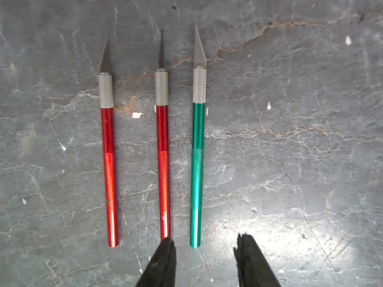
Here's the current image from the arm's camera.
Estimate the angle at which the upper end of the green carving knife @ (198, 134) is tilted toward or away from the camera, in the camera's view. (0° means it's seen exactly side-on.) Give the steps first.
Ends: upper (201, 26); lower (195, 248)
Axis, lower to upper (right, down, forward): (0.02, -0.96, -0.26)
Result: Toward by 16°
